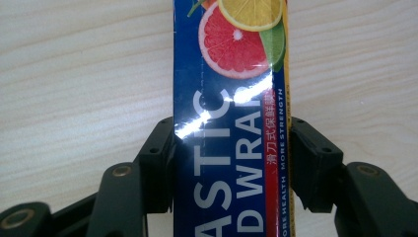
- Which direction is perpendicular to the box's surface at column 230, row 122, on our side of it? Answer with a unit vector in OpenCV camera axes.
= (-0.02, -0.11, -0.99)
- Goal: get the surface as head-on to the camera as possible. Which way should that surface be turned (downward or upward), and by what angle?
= turn it downward by 5°
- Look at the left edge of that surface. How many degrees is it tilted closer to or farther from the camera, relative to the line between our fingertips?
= farther from the camera by 1°
